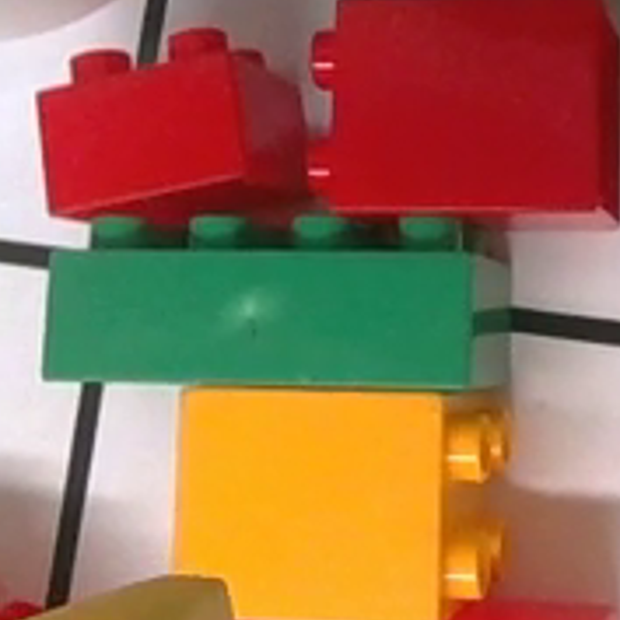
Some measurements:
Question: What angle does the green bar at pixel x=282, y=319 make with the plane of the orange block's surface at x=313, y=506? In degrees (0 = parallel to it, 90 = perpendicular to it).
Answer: 0°

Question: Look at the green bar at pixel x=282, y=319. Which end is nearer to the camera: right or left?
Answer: right

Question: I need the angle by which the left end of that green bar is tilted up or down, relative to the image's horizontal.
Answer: up by 1°

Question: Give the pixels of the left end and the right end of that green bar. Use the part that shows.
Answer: x=45, y=315 and x=508, y=322

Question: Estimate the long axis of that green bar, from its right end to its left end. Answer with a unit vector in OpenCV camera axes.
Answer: (-0.95, -0.02, 0.32)

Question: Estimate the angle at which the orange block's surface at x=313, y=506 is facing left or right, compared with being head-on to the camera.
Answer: left by 18°

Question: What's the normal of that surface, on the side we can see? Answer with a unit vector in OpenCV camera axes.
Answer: (-0.31, -0.02, -0.95)

